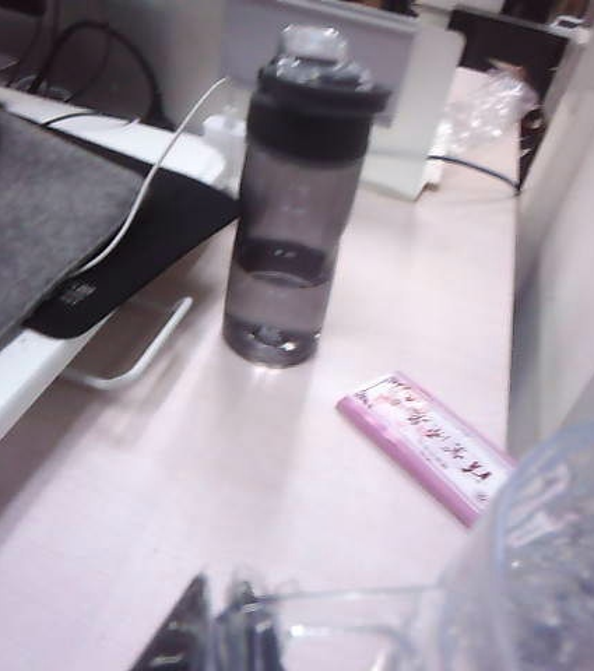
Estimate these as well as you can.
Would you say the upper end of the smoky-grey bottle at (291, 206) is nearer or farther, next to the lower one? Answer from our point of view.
Nearer

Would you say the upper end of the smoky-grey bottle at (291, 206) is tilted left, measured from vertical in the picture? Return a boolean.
False

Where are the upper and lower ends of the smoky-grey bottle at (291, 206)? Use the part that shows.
(321, 27) and (265, 365)

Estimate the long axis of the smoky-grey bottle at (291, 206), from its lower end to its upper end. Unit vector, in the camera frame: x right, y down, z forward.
x=0.16, y=-0.77, z=-0.62

